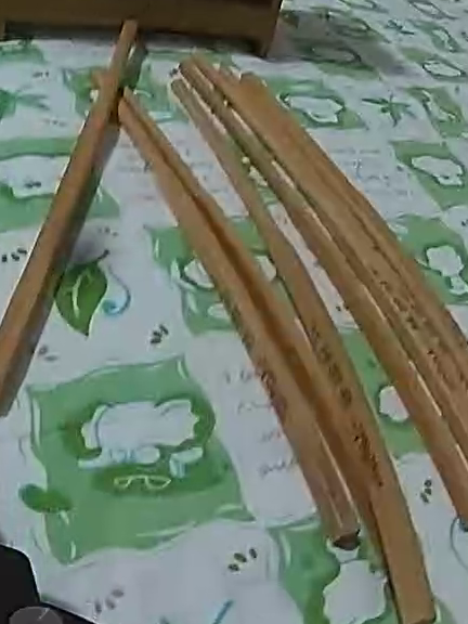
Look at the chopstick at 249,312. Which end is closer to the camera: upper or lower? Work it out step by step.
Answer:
Ends: lower 350,542; upper 122,94
Axis, upper to lower (right, down, forward): x=0.39, y=0.75, z=-0.54
Result: lower
